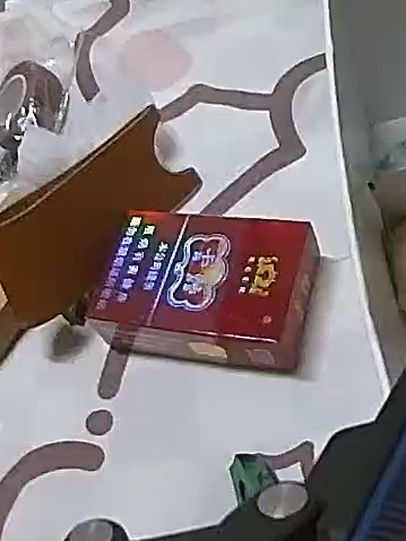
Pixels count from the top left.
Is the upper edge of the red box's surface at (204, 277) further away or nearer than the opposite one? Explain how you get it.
Normal (right, down, forward): (-0.33, -0.56, -0.76)
Result: further away

